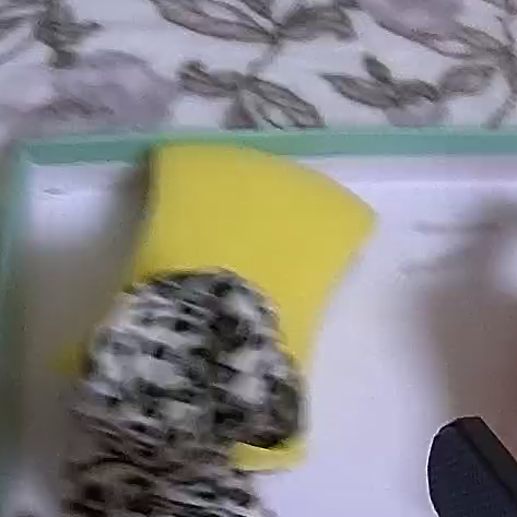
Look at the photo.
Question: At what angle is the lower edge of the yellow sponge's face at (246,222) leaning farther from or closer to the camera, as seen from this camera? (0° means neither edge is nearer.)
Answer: 28 degrees closer

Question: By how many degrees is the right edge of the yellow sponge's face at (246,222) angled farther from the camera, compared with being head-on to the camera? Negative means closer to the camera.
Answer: 5

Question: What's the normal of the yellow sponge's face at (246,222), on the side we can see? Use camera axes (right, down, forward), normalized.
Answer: (0.10, -0.42, -0.90)

